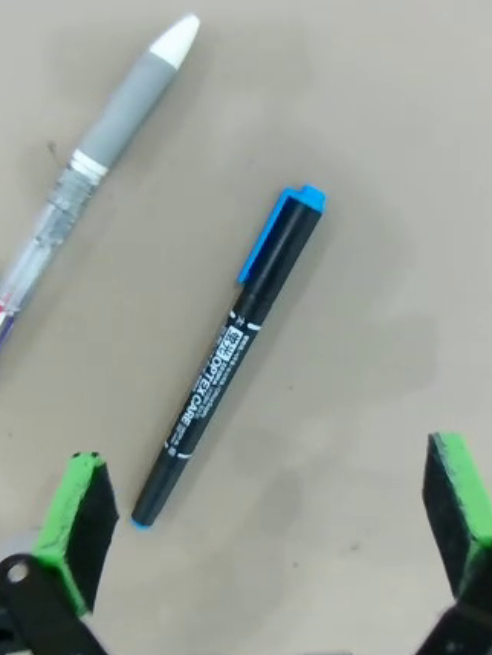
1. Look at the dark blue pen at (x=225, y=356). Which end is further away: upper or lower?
The lower end.
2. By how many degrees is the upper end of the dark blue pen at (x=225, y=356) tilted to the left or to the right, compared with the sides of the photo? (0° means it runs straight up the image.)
To the right by 26 degrees.
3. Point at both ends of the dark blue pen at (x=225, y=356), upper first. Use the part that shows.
(x=309, y=186) and (x=142, y=527)
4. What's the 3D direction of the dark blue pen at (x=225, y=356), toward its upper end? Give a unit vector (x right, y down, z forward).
(0.43, -0.87, -0.23)
